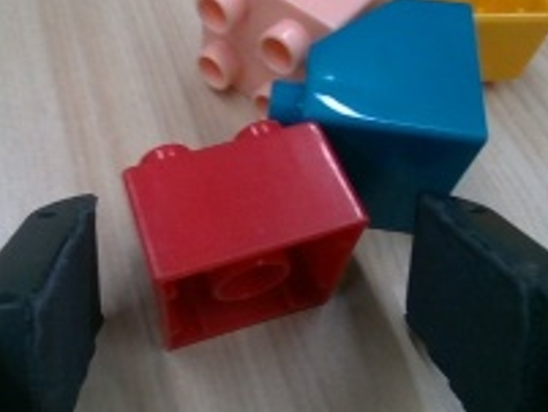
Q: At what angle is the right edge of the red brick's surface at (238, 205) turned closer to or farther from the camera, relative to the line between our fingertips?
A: 1° closer to the camera
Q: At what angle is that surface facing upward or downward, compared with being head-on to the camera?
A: 29° upward
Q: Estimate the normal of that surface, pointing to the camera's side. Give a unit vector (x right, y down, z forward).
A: (0.09, -0.48, -0.87)
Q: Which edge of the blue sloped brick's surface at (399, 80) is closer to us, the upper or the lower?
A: the lower edge
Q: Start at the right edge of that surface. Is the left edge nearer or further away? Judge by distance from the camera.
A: nearer
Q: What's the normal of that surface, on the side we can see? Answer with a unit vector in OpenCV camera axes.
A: (0.10, -0.48, -0.87)
